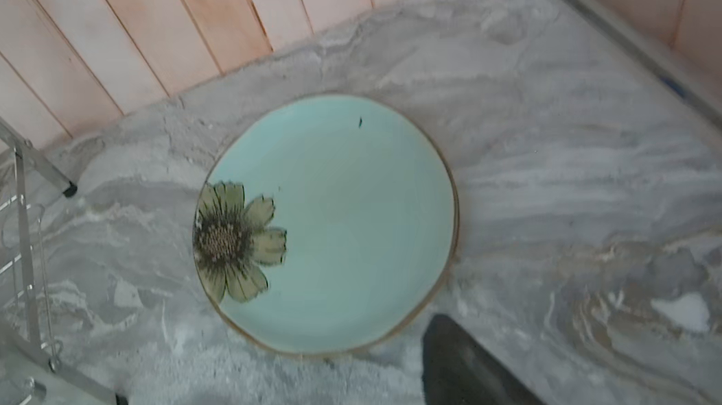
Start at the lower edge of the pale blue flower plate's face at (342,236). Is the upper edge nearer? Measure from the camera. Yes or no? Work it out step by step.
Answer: Normal (right, down, forward): [-0.20, -0.46, -0.86]
Result: No
